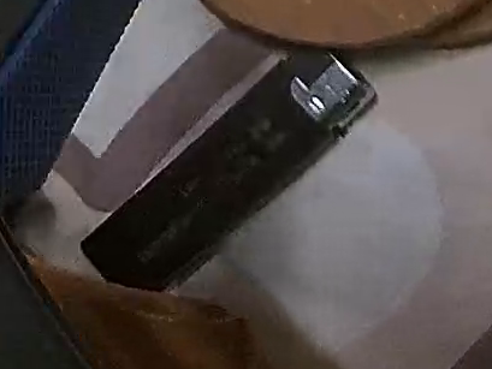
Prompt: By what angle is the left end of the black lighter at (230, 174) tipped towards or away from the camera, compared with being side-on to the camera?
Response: 20 deg away

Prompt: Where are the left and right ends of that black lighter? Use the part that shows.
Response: (107, 281) and (351, 59)

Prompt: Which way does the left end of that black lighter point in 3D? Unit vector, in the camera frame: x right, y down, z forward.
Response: [-0.67, 0.67, 0.32]

